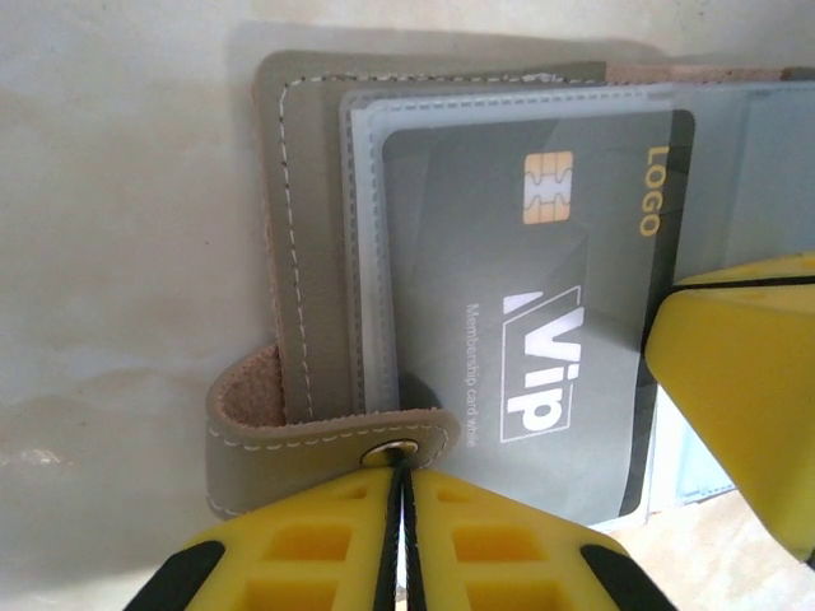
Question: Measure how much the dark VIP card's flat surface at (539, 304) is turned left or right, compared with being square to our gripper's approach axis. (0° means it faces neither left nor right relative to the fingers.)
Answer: 17° right

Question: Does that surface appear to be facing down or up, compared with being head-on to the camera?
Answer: down

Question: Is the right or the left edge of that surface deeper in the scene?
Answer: the right edge

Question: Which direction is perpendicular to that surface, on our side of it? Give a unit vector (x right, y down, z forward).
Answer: [0.30, 0.31, -0.90]

